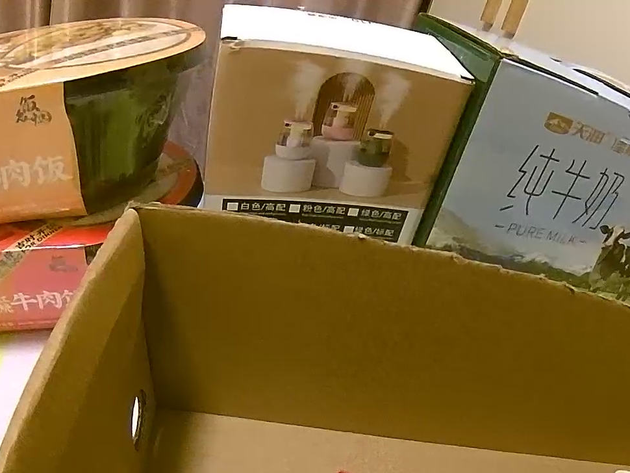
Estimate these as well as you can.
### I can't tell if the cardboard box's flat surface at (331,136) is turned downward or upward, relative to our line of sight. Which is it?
down

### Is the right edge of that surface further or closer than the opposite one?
further

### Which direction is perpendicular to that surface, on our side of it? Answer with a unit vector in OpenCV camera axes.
x=0.16, y=0.57, z=-0.80

